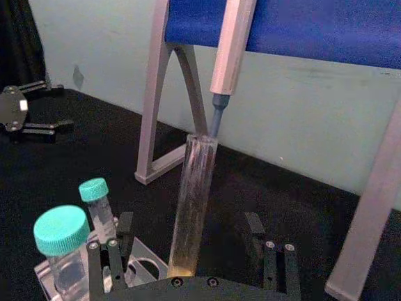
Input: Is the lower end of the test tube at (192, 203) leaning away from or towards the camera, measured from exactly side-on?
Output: away
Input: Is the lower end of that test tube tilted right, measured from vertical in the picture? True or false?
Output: false
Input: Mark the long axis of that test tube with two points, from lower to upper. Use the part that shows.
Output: (179, 279) and (204, 135)
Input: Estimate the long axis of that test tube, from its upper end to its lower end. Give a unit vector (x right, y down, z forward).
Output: x=-0.16, y=0.93, z=0.33
